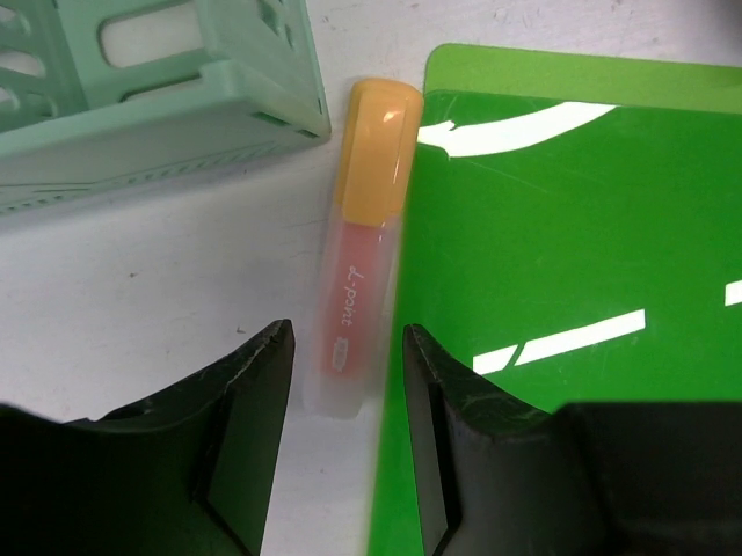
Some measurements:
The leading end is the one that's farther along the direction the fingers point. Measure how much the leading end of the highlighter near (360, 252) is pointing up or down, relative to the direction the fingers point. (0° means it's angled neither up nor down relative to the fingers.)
57 deg up.
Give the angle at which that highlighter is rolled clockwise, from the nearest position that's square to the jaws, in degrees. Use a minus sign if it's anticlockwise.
12
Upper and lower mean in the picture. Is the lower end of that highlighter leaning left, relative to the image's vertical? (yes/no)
Yes.
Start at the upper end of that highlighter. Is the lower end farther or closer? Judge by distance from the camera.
Farther.
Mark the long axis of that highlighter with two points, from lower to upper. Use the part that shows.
(332, 416) and (390, 80)
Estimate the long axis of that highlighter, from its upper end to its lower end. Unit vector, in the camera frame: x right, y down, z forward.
x=-0.17, y=0.94, z=0.28
